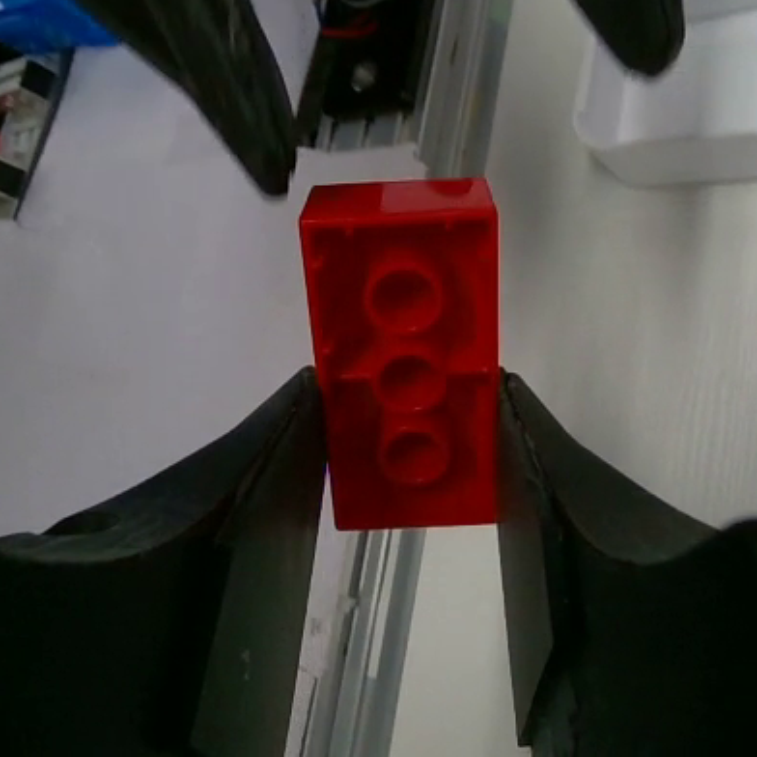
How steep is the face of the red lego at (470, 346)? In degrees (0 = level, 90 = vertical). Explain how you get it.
Normal (right, down, forward): x=-0.05, y=0.51, z=-0.86
Up: x=-0.64, y=-0.20, z=-0.74
Result: 55 degrees
